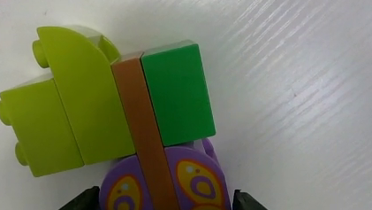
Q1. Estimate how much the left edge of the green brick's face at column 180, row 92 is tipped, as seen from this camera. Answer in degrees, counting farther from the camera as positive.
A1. -5

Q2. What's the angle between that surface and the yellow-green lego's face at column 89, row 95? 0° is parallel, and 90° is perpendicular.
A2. 2°

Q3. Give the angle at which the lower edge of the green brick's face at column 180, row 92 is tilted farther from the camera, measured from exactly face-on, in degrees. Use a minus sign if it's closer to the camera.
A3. 8

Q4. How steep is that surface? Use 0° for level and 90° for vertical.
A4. 5°

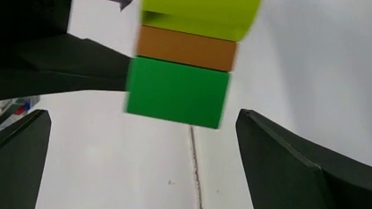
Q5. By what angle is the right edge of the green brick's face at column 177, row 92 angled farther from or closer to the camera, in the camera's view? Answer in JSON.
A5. {"direction": "farther", "degrees": 3}

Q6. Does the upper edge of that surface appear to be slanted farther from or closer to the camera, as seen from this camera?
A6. Closer

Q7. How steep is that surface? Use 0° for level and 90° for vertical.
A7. 58°

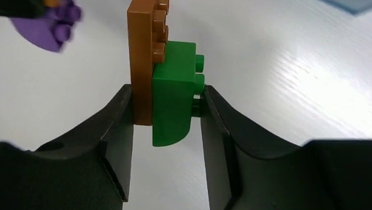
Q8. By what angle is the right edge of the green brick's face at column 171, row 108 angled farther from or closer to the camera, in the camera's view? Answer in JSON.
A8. {"direction": "closer", "degrees": 6}

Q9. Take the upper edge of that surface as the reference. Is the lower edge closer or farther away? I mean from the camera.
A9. Farther away

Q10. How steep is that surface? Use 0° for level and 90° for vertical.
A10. 32°

